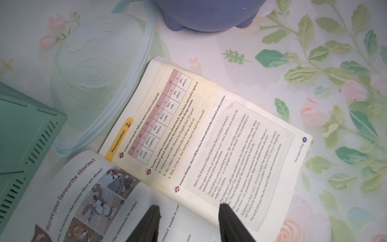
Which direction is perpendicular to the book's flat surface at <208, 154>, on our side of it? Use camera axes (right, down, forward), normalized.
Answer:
[0.02, -0.18, -0.98]
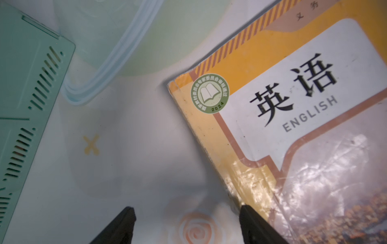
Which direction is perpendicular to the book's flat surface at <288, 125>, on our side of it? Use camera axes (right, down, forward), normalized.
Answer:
[-0.17, 0.00, -0.99]
